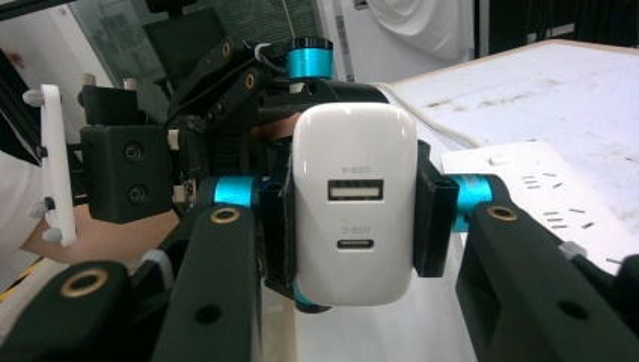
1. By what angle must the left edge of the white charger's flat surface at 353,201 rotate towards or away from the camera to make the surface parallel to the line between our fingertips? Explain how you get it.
Normal (right, down, forward): (0.01, 0.06, -1.00)
Line between the fingertips: (1.00, 0.01, 0.01)
Result: 0 degrees
